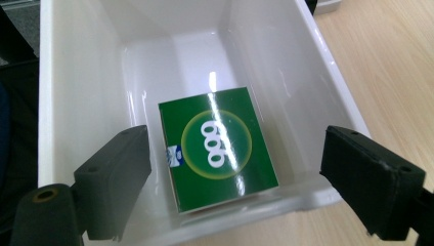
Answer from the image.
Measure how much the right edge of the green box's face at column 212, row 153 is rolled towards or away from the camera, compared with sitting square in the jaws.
Away by 1°
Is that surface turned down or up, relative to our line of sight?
Up
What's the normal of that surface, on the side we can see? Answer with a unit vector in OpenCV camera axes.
x=0.03, y=-0.35, z=-0.94
